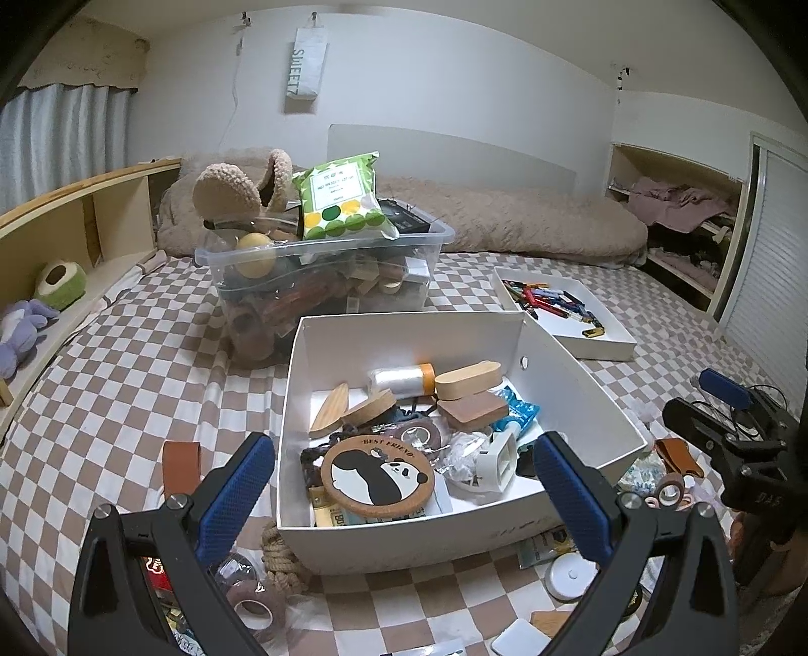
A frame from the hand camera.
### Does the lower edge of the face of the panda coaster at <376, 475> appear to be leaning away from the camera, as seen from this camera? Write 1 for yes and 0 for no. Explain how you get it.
Normal (right, down, forward): (0.14, -0.94, -0.31)
Result: 0

